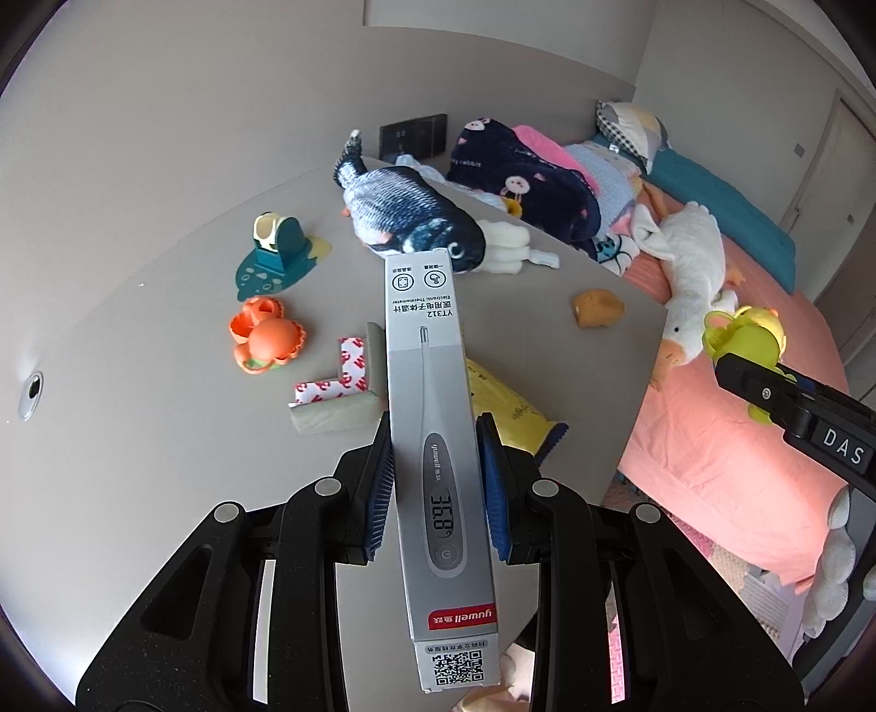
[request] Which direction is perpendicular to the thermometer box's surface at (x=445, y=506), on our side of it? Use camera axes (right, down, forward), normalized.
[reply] (-0.01, -0.42, -0.91)
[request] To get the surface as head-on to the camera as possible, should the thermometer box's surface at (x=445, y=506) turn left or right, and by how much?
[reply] 0 degrees
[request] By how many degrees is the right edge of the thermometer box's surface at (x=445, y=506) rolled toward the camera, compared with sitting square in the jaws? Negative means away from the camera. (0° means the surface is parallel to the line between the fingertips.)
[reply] 1
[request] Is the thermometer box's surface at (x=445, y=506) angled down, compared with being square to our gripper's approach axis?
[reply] no
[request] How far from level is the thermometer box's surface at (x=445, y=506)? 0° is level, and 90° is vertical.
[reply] 12 degrees
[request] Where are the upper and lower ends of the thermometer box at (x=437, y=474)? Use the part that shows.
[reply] (x=415, y=251) and (x=463, y=689)
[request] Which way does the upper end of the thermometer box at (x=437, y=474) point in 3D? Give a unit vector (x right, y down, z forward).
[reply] (-0.11, -0.90, 0.41)
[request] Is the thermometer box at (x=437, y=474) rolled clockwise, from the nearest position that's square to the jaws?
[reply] no
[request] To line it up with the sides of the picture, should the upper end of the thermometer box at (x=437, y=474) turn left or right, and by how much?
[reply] turn it 6 degrees right
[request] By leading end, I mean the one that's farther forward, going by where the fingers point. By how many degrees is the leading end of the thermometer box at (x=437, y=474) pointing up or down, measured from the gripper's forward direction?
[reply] 49 degrees up
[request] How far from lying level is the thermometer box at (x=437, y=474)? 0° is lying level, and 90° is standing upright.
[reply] 10 degrees
